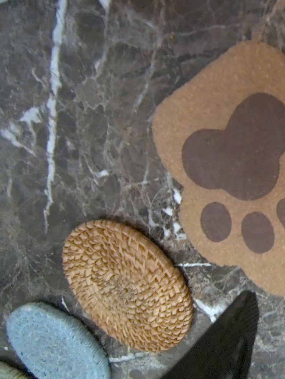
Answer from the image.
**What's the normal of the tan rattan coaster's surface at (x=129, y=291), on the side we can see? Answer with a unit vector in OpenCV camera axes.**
(-0.73, 0.35, -0.59)

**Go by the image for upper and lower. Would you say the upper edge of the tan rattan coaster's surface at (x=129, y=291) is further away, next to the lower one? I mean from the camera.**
No.

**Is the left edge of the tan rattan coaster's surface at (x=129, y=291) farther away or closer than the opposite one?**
Farther away.

